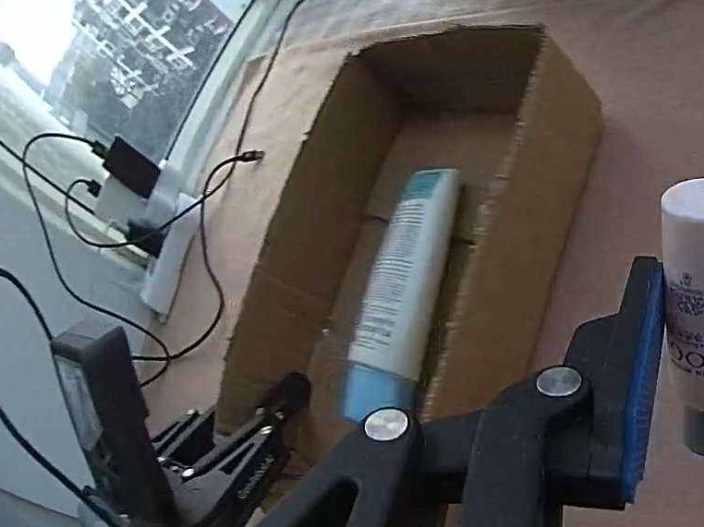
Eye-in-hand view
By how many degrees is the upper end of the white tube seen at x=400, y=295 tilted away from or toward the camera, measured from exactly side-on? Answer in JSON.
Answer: {"direction": "away", "degrees": 12}
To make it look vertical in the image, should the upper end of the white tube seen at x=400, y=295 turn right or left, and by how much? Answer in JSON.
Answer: {"turn": "left", "degrees": 13}
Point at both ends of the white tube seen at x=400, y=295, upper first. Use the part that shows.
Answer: x=436, y=162 and x=375, y=430
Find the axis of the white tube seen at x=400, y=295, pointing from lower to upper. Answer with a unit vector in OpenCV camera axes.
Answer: x=0.30, y=-0.93, z=0.23
